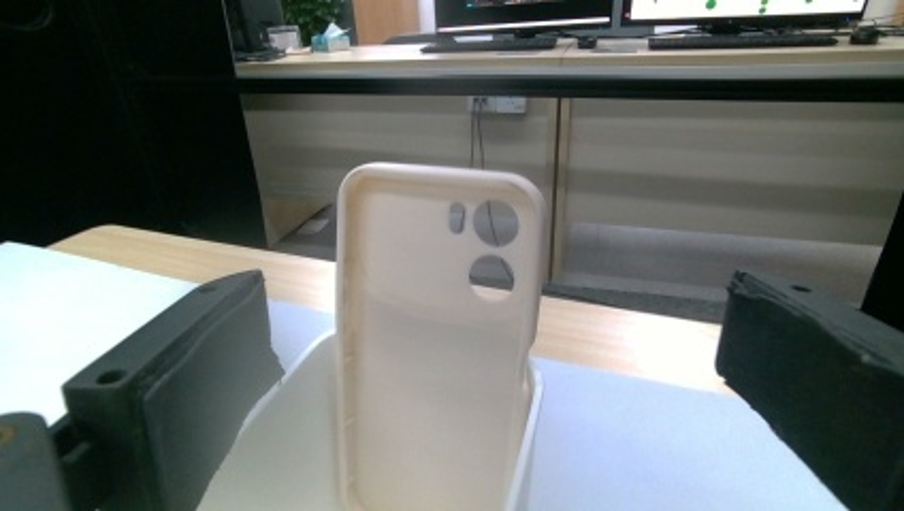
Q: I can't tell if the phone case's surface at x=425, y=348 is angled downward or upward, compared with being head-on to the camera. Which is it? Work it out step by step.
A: Normal (right, down, forward): x=-0.33, y=0.19, z=-0.92
Result: Downward.
